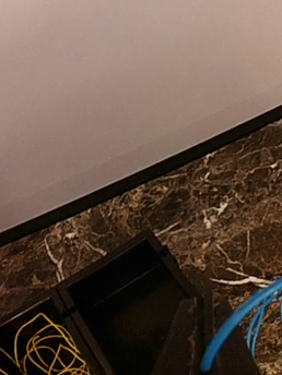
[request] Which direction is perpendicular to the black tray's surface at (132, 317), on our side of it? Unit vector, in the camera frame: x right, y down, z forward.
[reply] x=-0.21, y=-0.54, z=-0.82
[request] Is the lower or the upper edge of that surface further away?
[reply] Upper
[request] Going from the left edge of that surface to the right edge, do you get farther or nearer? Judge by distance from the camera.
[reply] Nearer
